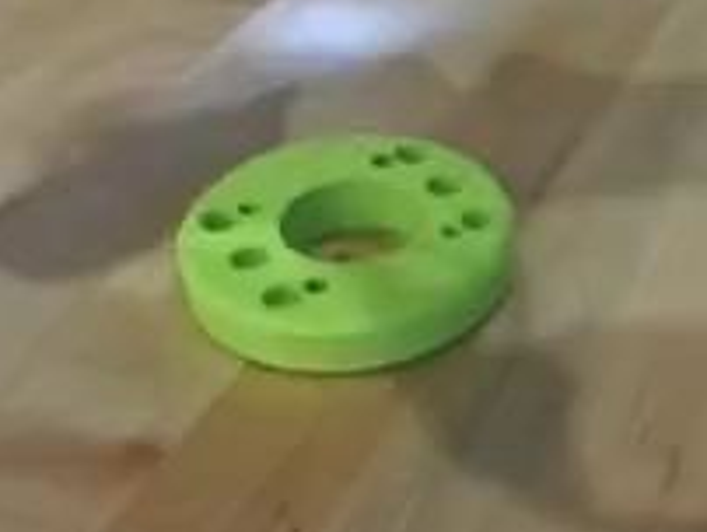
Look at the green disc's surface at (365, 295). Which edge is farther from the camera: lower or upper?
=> Upper
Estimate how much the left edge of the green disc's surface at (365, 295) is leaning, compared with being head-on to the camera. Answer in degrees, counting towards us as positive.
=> -8
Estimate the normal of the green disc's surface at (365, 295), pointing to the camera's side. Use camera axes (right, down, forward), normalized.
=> [-0.09, -0.74, -0.66]
